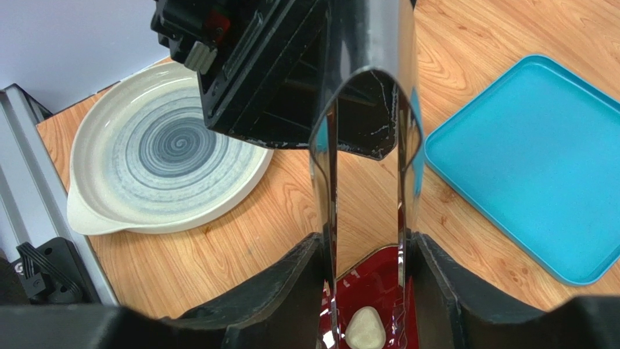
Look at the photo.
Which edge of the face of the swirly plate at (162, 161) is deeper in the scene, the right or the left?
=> The left edge.
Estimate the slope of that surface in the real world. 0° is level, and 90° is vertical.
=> 1 deg.
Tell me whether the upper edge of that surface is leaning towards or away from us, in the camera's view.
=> Away from us.
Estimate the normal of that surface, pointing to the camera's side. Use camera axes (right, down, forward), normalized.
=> [-0.15, -0.48, -0.86]
